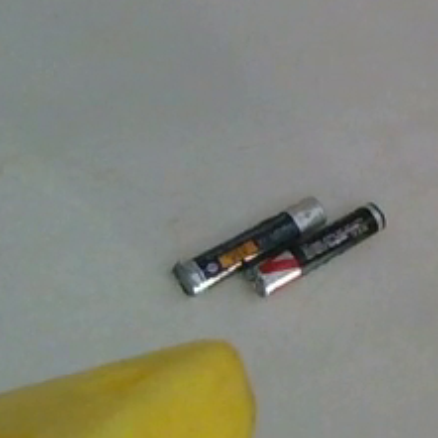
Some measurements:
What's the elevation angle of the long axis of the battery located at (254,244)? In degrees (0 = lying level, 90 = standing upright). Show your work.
Ends: left (179,283); right (323,209)
Axis, right to left (right, down, forward): [-0.86, 0.42, -0.29]
Up: [0.20, -0.20, -0.96]
Result: 1°.
